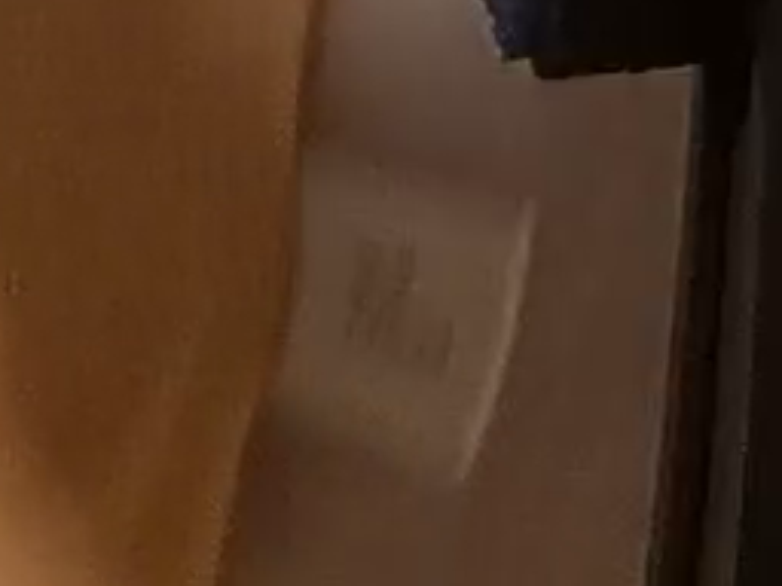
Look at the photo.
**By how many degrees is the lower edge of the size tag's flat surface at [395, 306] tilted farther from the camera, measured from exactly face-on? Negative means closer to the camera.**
8

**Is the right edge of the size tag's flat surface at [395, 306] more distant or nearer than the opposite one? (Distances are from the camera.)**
Nearer

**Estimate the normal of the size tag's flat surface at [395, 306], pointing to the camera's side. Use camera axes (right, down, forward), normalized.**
(-0.20, 0.14, -0.97)

